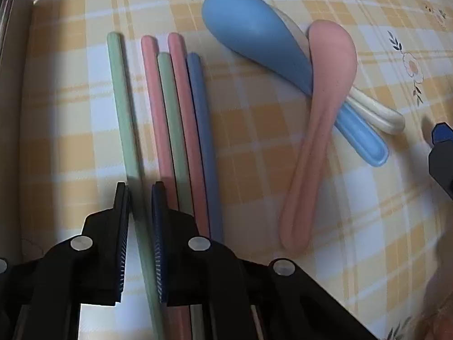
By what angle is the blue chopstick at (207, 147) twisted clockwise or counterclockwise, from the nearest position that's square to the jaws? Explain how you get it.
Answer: Ends: upper (191, 52); lower (217, 243)
Axis, lower to upper (right, down, forward): [-0.15, -0.98, 0.14]
Fingers: [-0.30, -0.43, 0.85]
Result: CCW by 5 degrees
